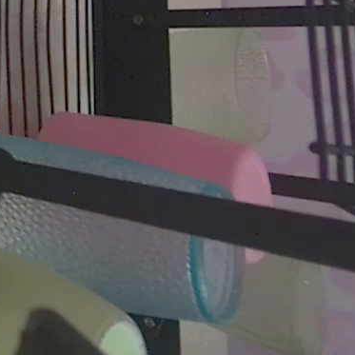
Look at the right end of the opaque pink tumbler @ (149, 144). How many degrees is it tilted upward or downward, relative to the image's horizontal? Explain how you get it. Ends: right (276, 176); left (42, 119)
Result: down by 14°
